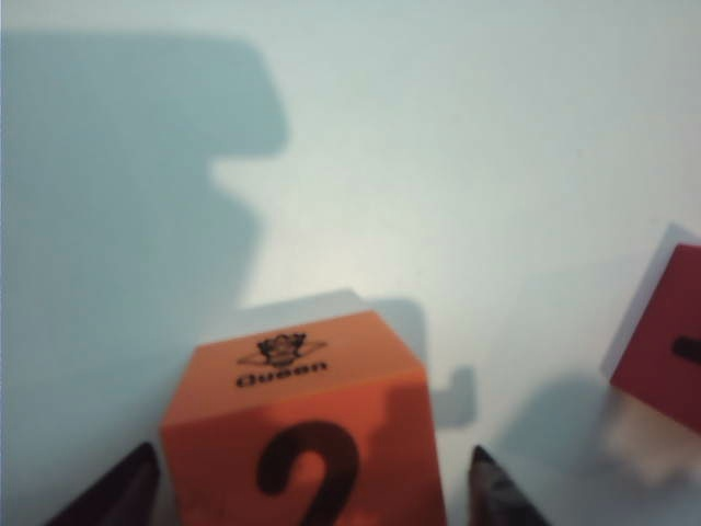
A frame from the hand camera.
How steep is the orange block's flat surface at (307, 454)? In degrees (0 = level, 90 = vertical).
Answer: 1°
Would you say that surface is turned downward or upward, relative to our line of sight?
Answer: down
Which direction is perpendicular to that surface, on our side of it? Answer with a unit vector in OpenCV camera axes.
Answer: [0.14, 0.13, -0.98]
